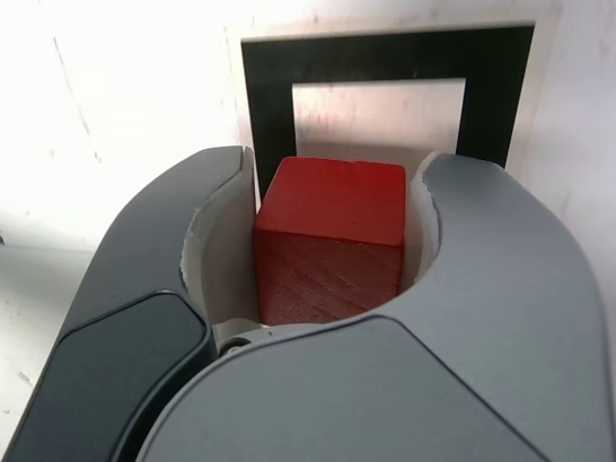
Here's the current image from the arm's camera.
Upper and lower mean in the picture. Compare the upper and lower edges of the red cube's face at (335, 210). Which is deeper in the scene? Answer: Upper.
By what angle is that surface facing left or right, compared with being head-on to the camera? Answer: 2 degrees right.
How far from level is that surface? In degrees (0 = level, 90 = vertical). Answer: 87 degrees.
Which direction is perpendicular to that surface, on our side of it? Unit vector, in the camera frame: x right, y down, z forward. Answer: (-0.01, -0.76, -0.65)
